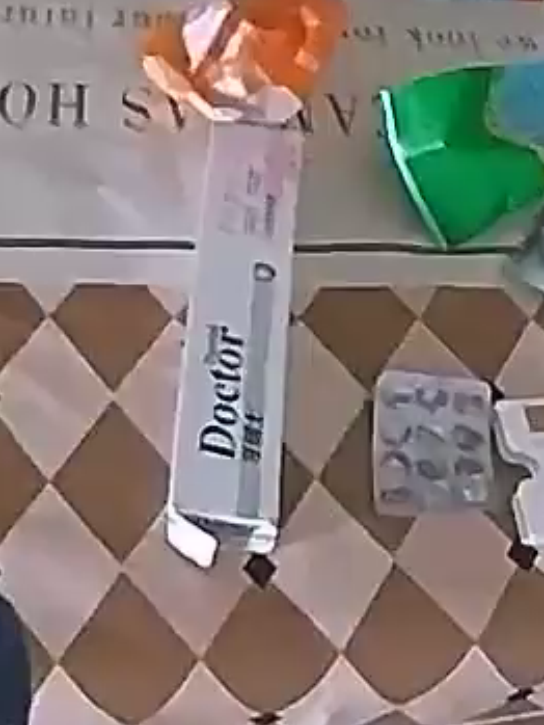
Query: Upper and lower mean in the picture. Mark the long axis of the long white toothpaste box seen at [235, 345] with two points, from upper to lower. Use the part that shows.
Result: [259, 123] and [217, 567]
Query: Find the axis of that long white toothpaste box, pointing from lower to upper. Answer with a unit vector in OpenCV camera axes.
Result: x=0.07, y=-0.88, z=0.48
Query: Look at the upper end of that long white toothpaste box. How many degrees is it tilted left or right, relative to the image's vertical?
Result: 5 degrees right
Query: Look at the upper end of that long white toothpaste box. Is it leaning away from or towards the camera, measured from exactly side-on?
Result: away
